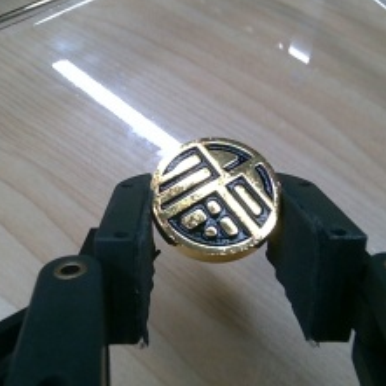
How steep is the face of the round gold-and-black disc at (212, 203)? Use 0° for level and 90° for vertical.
4°
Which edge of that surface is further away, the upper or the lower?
Upper
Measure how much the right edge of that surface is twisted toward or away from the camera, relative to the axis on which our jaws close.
Toward by 7°
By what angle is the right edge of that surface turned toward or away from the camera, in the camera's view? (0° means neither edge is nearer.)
Toward by 2°
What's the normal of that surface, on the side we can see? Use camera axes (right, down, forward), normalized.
x=-0.07, y=-0.44, z=-0.90
